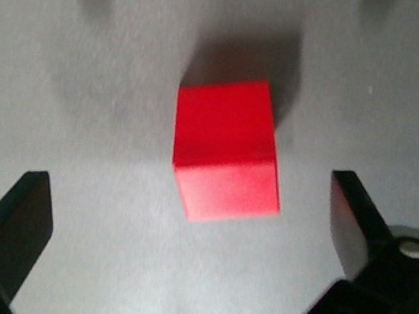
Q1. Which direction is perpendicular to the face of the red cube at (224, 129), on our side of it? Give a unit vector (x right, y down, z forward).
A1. x=-0.13, y=-0.53, z=-0.84

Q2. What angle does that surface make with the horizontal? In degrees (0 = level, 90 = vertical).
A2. 85 deg.

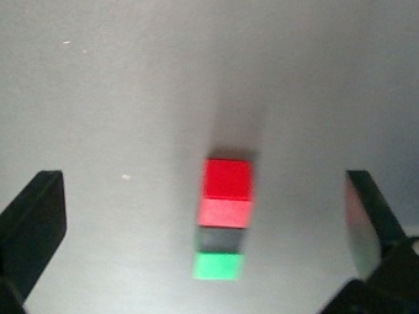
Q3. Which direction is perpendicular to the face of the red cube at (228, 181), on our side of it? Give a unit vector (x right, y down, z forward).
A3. x=0.11, y=-0.54, z=-0.84

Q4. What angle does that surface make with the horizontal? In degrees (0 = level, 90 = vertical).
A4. 79 deg.

